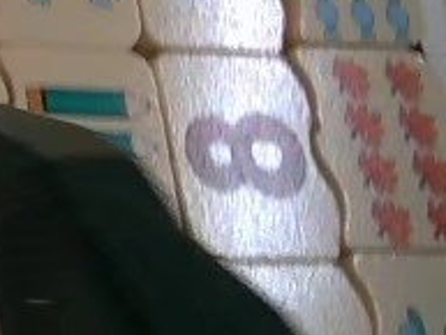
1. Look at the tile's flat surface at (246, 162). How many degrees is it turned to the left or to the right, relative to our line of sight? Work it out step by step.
Normal (right, down, forward): x=0.58, y=-0.26, z=-0.77
Result: 38° right.
